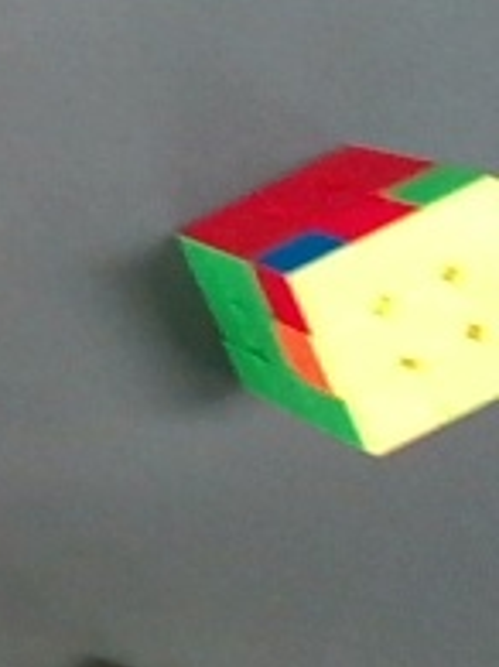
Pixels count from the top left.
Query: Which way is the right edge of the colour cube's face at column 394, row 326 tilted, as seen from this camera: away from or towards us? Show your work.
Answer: Normal (right, down, forward): (0.51, 0.24, -0.82)
Result: Away from us
